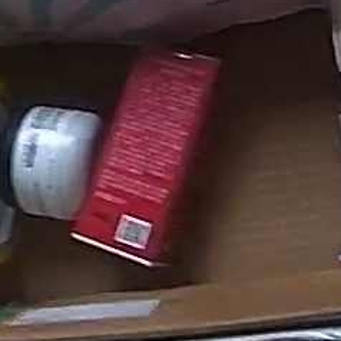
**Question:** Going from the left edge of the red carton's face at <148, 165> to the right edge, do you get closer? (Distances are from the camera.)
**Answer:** yes

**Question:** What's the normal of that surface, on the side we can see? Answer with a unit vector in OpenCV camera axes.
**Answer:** x=-0.25, y=-0.13, z=-0.96

